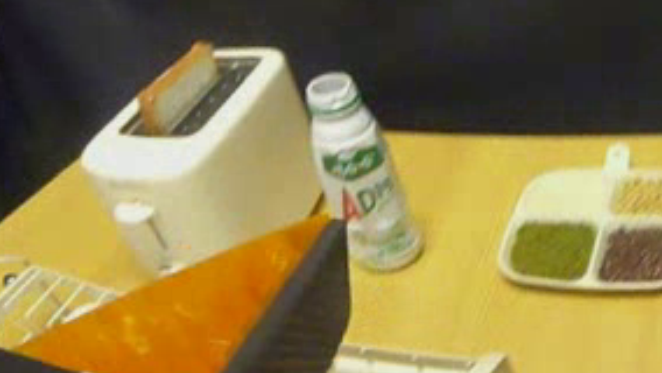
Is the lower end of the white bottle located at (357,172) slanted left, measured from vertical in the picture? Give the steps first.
Ends: lower (393,269); upper (326,74)
Result: No
